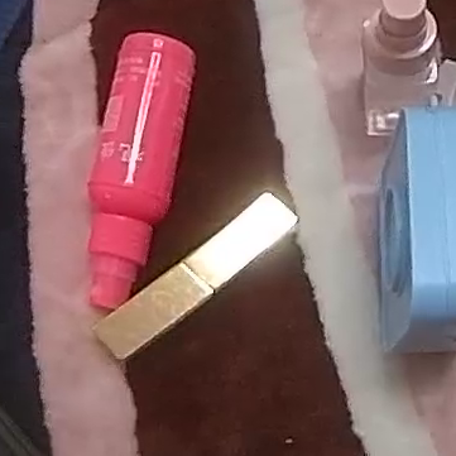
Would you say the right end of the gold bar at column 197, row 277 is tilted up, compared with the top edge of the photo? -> Yes.
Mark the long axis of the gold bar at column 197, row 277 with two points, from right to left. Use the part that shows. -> column 290, row 207 and column 101, row 341
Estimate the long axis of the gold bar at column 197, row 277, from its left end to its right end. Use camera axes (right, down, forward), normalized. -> (0.76, -0.63, 0.14)
